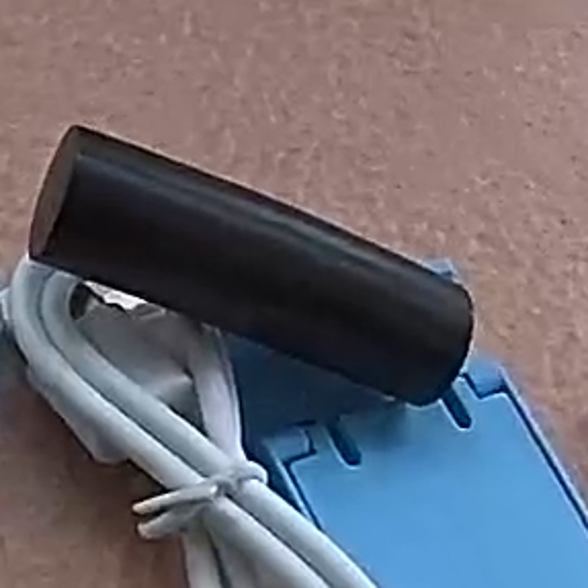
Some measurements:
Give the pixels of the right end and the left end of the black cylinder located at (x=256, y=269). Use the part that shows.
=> (x=463, y=369) and (x=44, y=180)
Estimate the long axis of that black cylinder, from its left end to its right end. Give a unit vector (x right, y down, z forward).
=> (0.85, 0.37, 0.38)
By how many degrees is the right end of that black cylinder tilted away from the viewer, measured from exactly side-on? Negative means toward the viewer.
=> 21
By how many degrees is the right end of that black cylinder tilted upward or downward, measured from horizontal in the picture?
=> 24° down
